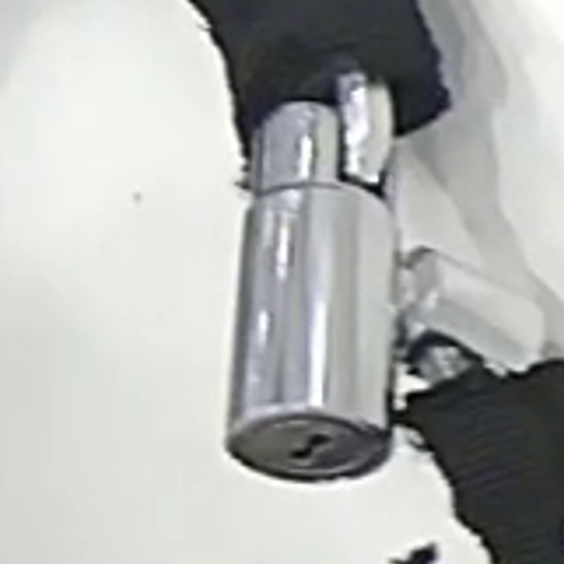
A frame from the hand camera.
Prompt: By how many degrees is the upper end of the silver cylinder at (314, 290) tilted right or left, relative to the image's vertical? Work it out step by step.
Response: Ends: upper (314, 99); lower (315, 478)
Result: 0°.

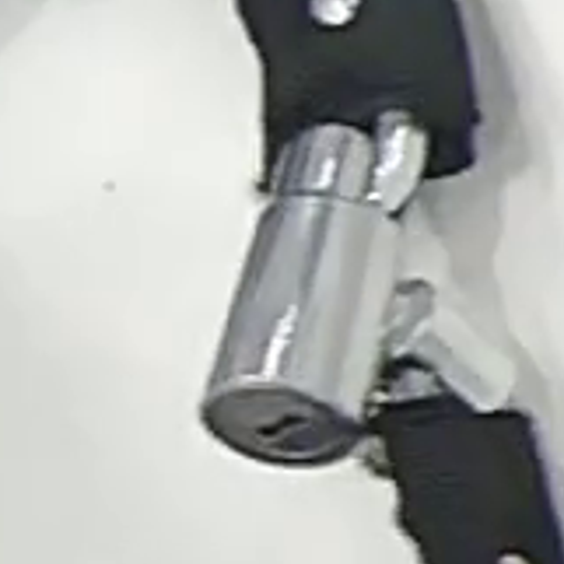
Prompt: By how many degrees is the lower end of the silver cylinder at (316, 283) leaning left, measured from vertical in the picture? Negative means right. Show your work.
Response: Ends: lower (274, 463); upper (360, 104)
Result: 13

